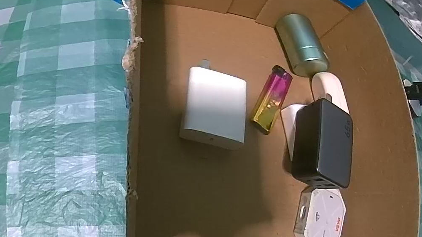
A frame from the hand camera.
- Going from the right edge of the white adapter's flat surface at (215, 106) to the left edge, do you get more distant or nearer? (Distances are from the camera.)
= Nearer.
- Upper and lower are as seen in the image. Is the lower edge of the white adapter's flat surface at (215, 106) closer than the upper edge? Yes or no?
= Yes.
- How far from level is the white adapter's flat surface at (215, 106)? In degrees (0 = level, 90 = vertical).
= 1 deg.
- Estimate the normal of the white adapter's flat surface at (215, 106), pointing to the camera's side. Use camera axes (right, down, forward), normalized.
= (0.29, -0.33, -0.90)
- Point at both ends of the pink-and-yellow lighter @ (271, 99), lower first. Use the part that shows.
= (258, 131) and (283, 68)
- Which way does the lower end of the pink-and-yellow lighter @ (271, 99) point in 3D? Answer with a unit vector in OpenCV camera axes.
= (-0.42, 0.81, -0.41)
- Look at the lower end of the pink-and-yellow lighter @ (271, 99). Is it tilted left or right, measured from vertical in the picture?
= Left.
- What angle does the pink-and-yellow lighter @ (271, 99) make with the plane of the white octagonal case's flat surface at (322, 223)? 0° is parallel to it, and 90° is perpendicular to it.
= 0 deg.
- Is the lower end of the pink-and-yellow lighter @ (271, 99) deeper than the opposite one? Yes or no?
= No.
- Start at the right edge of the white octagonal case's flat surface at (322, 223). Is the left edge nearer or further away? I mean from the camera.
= Nearer.
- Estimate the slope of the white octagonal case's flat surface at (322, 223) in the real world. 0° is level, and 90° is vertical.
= 2 deg.
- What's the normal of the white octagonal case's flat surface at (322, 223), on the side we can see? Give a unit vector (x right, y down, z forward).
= (0.26, -0.33, -0.91)
